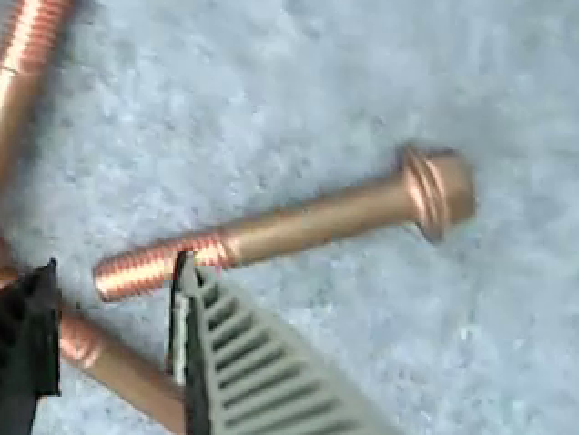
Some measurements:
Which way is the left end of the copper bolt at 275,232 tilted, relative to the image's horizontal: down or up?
Down
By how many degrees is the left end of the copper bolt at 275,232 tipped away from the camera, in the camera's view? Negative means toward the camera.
-5
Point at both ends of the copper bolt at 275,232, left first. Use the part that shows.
93,277 and 474,183
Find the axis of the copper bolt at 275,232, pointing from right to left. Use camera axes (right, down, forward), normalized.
[-0.96, 0.25, -0.10]
